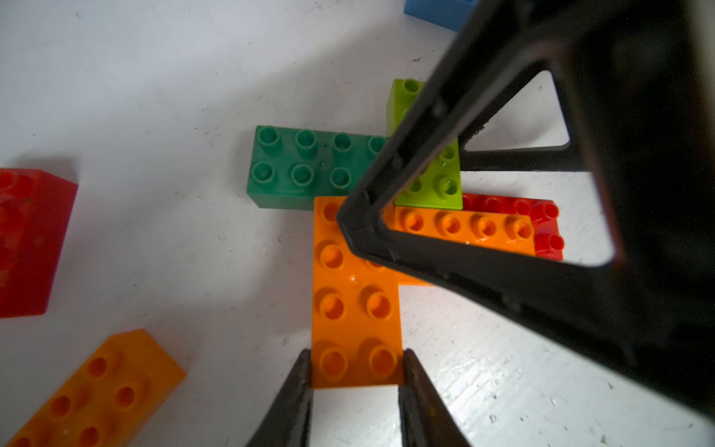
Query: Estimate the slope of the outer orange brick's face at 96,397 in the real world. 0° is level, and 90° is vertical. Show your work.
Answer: Normal (right, down, forward): [0.17, -0.25, -0.95]
Up: [0.10, -0.23, -0.97]
Result: 5°.
